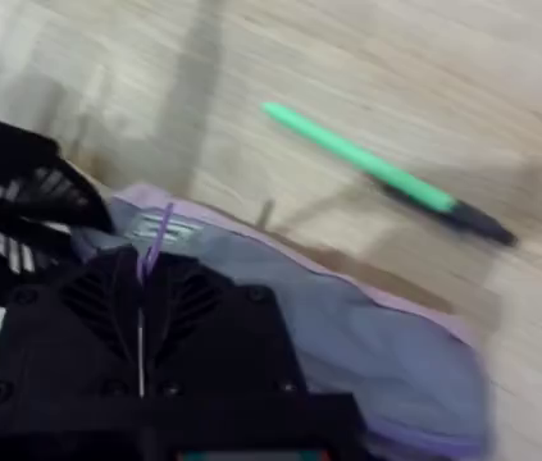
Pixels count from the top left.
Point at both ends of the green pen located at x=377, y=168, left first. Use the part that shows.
x=264, y=103 and x=513, y=245
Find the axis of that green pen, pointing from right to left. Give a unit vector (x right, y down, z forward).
[-0.81, -0.57, 0.14]
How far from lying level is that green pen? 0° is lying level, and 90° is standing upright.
1 degree.
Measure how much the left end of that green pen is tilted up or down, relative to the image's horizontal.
30 degrees up.
